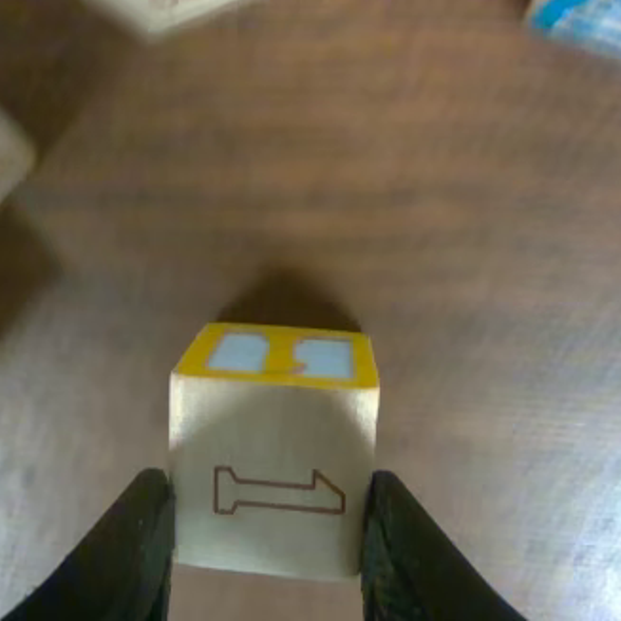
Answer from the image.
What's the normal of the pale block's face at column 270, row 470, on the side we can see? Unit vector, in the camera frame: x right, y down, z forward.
(-0.03, 0.13, -0.99)
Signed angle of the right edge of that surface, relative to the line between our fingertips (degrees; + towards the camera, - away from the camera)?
5
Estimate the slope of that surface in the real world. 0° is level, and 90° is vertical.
5 degrees
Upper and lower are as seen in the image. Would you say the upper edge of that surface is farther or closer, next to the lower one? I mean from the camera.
Closer
